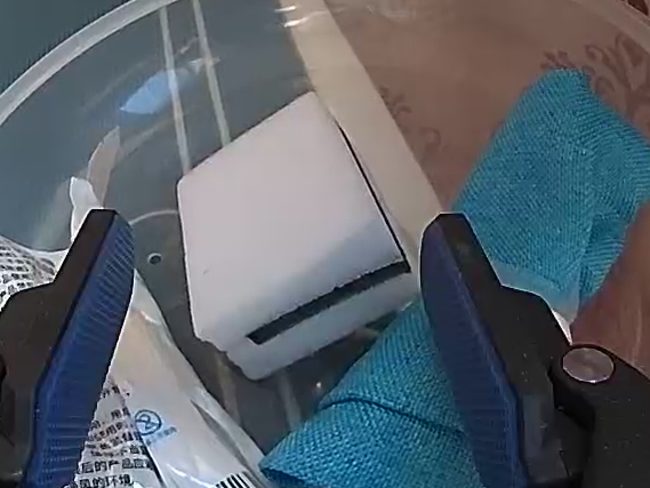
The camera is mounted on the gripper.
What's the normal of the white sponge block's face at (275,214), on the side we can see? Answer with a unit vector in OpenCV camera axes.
x=-0.37, y=-0.47, z=-0.80
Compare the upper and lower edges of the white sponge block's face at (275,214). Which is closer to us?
Lower.
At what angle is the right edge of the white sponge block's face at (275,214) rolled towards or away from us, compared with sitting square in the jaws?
26 degrees towards.
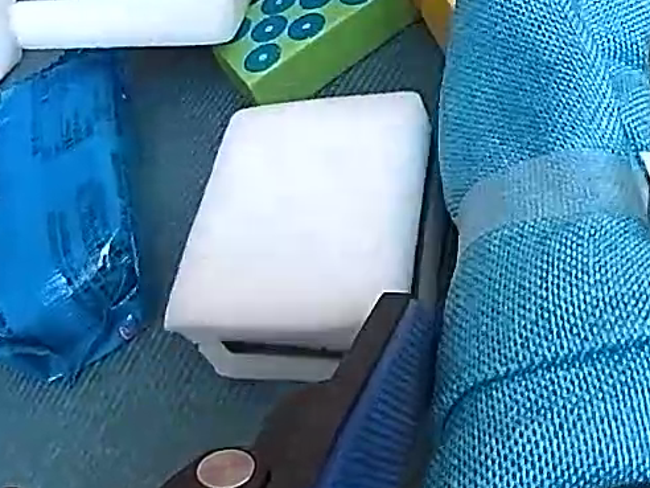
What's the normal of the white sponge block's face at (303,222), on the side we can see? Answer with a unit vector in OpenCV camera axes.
x=-0.34, y=-0.55, z=-0.76
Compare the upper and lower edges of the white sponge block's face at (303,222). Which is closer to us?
Lower.
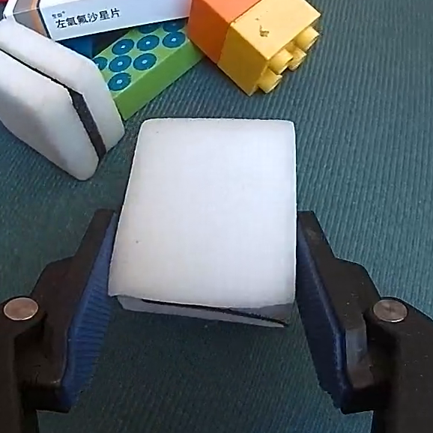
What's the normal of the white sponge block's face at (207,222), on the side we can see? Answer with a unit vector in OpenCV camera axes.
x=-0.14, y=-0.44, z=-0.89
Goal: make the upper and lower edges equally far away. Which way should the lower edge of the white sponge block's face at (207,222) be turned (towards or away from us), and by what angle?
Turn it 26 degrees away from us.
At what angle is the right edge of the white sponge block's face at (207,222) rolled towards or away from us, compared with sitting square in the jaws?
10 degrees towards.
